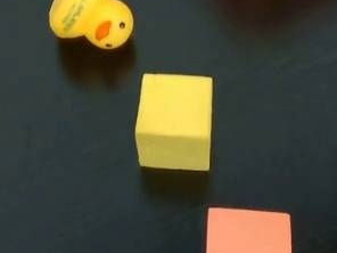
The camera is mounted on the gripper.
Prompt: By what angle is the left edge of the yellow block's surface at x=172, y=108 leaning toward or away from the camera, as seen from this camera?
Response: Away by 1 deg.

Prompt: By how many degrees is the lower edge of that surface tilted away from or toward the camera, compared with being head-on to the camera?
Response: Toward by 33 deg.

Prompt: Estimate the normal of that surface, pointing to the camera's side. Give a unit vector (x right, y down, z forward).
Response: x=-0.02, y=-0.53, z=-0.85

